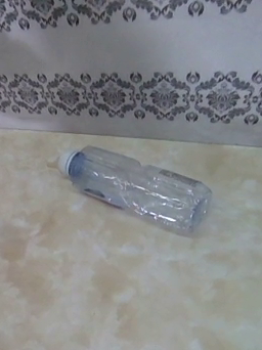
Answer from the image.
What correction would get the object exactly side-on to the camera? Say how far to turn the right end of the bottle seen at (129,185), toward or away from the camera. turn it away from the camera by 22°
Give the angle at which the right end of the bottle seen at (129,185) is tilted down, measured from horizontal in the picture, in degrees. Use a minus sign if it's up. 22
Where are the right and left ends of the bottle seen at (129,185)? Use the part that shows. (204,216) and (60,157)
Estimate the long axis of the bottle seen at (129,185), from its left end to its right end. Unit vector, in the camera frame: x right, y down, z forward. (0.85, 0.37, -0.37)
